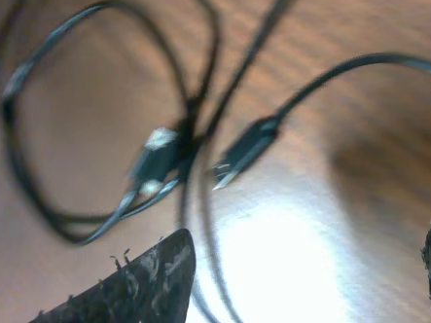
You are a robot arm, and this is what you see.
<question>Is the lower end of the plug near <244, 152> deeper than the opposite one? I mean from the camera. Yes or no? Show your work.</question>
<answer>Ends: lower <210, 186>; upper <277, 119>
Axis, upper to lower (right, down, forward): (-0.63, 0.68, 0.37)
Result: Yes.</answer>
